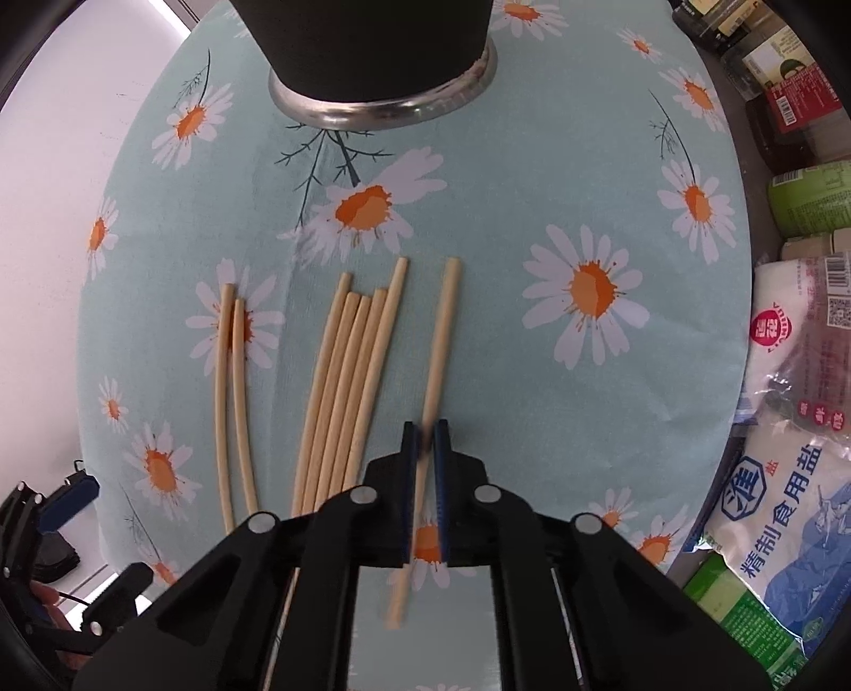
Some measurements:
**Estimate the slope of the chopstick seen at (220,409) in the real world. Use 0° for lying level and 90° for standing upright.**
1 degree

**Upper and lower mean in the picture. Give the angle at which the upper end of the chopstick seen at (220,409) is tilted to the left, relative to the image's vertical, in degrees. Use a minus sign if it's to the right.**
0

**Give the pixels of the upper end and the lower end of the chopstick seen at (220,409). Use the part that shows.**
(230,283) and (230,533)

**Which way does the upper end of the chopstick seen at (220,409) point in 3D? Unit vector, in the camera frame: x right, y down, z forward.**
(0.14, -0.99, -0.05)

